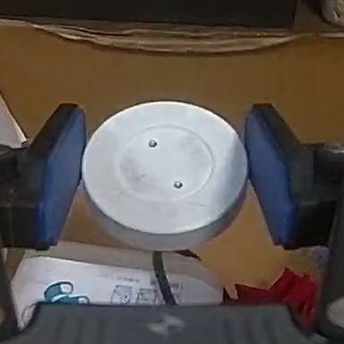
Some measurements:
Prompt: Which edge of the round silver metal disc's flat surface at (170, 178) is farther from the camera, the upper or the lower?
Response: upper

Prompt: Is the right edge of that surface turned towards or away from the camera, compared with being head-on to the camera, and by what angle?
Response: 1 degree towards

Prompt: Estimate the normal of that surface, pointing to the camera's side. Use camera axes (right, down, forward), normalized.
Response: (-0.02, -0.56, -0.83)

